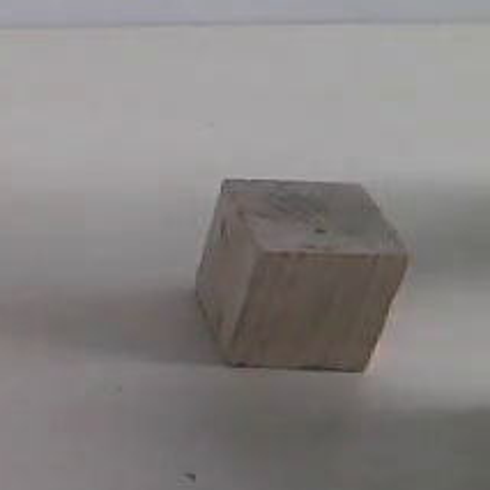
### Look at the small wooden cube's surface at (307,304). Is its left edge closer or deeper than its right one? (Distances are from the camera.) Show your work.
Normal (right, down, forward): x=0.24, y=0.59, z=-0.77
Result: Closer

